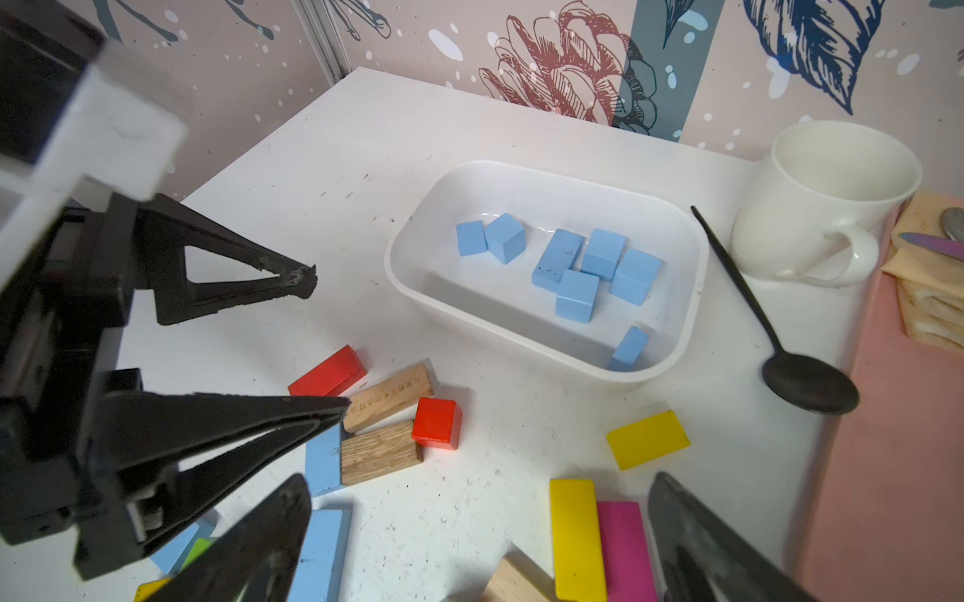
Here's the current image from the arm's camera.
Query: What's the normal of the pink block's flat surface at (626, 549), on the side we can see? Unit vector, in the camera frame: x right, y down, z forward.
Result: x=-0.12, y=-0.55, z=-0.83
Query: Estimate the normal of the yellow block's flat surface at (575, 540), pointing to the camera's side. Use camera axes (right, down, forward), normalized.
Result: x=-0.14, y=-0.54, z=-0.83
